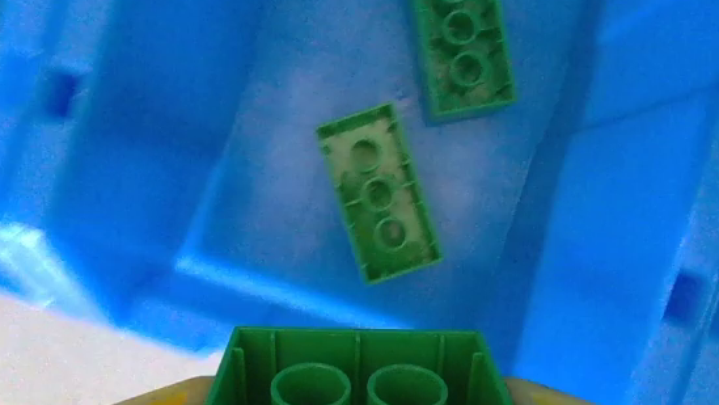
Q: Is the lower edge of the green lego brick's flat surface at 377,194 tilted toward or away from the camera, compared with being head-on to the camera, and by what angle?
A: 3° toward
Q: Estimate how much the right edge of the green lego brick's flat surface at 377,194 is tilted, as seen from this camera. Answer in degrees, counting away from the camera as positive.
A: 2
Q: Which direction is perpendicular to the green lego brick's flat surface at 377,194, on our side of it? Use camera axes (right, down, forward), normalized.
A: (0.00, -0.03, -1.00)
